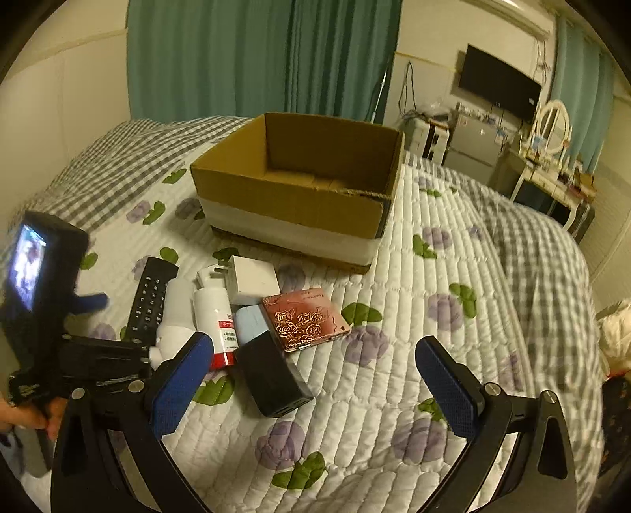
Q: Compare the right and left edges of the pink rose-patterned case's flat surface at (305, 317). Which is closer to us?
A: The left edge
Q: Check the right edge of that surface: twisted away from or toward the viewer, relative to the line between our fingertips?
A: Away from the viewer
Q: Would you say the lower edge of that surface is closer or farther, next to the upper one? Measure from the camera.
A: Closer
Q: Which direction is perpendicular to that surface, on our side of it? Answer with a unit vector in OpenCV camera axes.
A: x=0.19, y=-0.82, z=-0.54
